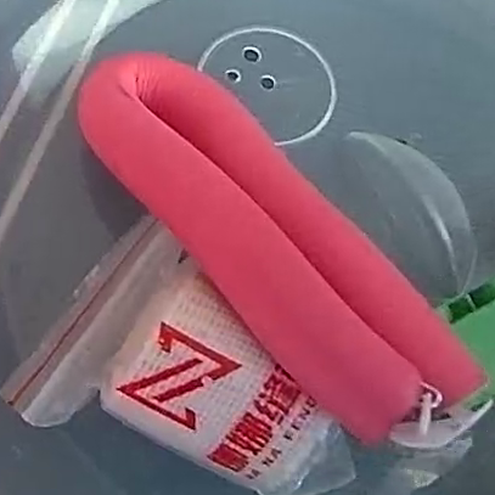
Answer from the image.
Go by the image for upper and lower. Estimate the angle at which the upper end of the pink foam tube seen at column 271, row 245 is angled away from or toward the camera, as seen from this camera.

Away by 28°

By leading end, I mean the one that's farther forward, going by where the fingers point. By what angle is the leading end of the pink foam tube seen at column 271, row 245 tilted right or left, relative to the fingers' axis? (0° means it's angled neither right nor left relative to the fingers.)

Left by 34°

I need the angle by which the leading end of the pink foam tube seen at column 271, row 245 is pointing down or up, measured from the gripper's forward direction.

Up by 10°

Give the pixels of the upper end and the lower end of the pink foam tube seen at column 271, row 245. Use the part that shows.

column 114, row 53 and column 440, row 421

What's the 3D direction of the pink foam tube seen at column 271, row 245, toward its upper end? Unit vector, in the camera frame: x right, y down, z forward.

[-0.56, -0.71, 0.43]

